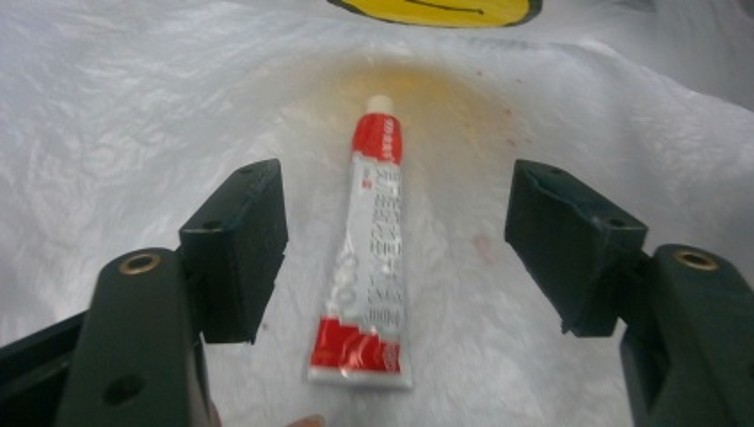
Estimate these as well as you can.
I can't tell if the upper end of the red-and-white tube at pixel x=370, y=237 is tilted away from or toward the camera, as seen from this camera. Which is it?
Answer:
away
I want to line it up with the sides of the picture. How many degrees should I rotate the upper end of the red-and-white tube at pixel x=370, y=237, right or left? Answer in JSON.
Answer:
{"turn": "left", "degrees": 4}
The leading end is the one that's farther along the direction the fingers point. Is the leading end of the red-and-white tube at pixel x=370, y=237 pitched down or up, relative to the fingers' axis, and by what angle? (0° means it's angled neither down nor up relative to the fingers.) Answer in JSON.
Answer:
{"direction": "up", "degrees": 41}
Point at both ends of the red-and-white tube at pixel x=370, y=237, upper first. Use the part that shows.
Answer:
x=379, y=96 and x=360, y=385
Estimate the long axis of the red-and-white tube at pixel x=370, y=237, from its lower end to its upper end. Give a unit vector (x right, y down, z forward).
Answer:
(0.05, -0.85, 0.53)
